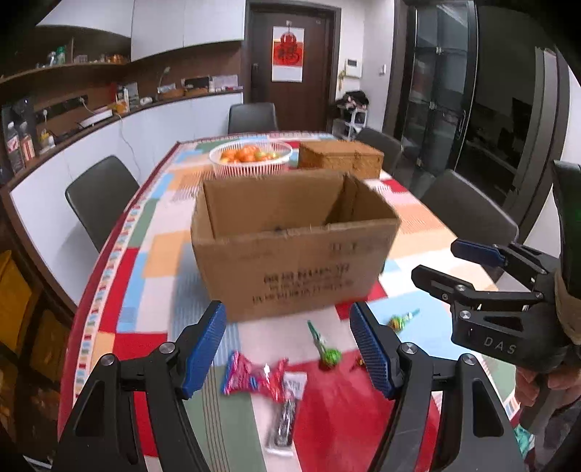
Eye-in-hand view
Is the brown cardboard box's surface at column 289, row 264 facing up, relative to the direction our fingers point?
nope
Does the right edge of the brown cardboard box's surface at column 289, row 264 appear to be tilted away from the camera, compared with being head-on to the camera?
yep
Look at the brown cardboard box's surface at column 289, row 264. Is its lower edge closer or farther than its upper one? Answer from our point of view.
farther
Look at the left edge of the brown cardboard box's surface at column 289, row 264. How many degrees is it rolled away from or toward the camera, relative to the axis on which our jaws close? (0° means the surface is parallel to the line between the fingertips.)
toward by 13°
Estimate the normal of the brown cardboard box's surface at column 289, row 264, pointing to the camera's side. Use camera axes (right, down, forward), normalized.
(0.23, 0.63, -0.74)
